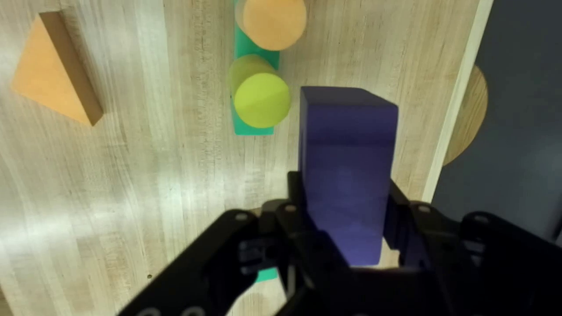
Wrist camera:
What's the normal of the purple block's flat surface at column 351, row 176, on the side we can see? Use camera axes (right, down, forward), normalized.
(0.05, 0.24, -0.97)
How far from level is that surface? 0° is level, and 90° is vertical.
15°
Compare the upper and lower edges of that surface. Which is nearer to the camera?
upper
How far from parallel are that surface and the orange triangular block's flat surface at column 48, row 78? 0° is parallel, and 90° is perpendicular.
15°
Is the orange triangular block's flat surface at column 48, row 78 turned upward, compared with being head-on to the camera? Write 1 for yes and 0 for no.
0
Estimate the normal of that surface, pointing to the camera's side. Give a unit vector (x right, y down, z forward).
(0.20, 0.44, -0.88)
